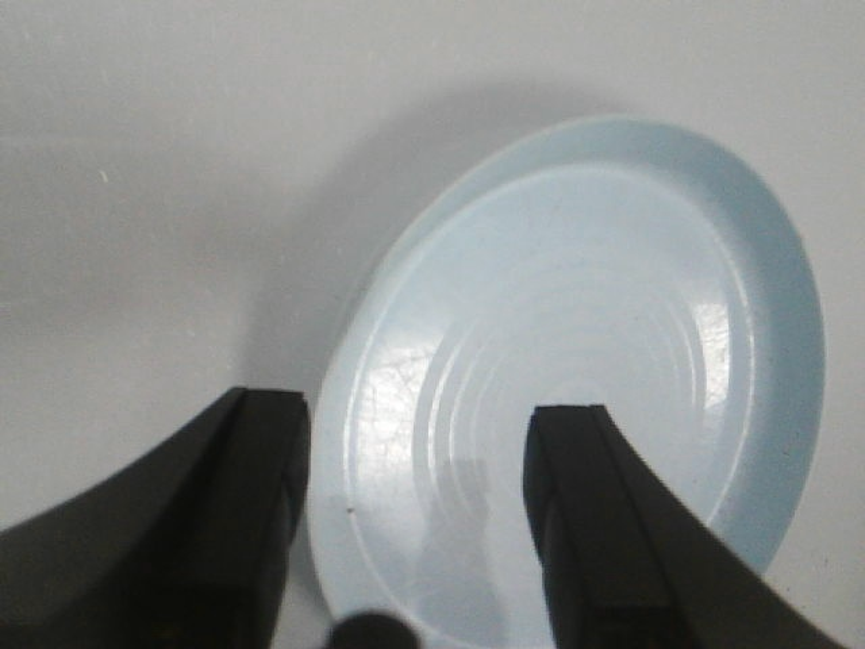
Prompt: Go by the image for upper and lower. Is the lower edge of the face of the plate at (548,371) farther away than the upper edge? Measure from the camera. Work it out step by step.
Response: Normal (right, down, forward): [0.42, 0.20, -0.88]
Result: Yes

